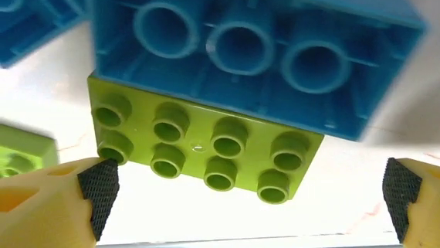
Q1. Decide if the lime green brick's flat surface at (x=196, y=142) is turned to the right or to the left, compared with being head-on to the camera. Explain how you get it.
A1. Normal (right, down, forward): x=-0.20, y=0.70, z=-0.69
Result: To the left.

